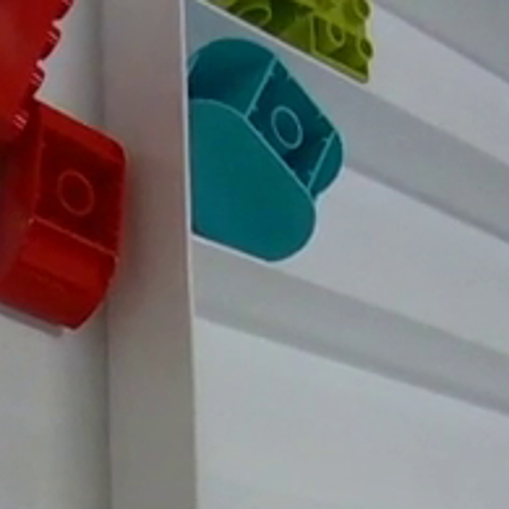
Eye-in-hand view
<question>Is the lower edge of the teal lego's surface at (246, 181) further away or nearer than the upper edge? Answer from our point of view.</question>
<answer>Further away</answer>
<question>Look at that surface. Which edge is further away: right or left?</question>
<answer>Left</answer>
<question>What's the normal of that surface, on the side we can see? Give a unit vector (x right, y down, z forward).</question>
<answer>(-0.27, 0.63, -0.72)</answer>
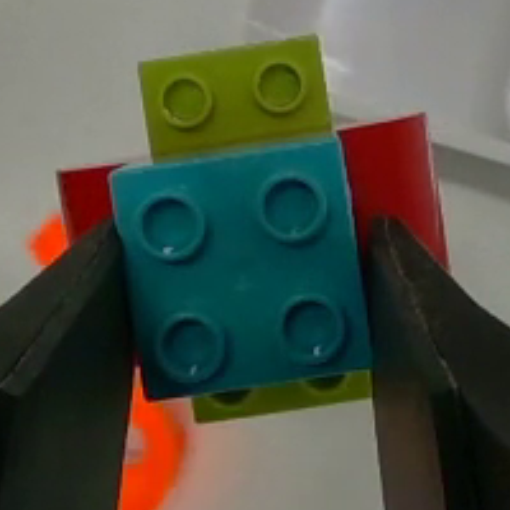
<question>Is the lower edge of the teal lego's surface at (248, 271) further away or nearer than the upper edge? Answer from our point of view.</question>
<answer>Further away</answer>
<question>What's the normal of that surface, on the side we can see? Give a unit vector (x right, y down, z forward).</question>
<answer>(-0.02, 0.14, -0.99)</answer>
